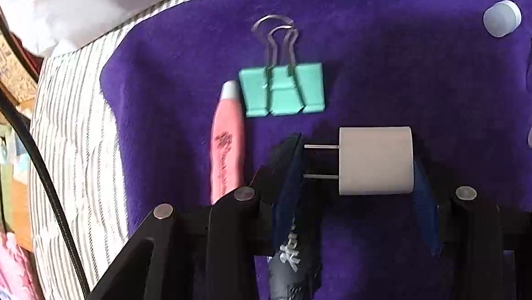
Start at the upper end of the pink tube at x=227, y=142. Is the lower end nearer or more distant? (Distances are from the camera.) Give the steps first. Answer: Ends: lower x=226, y=204; upper x=232, y=80
Axis, upper to lower (right, down, forward): [-0.01, 0.97, -0.23]
Result: nearer
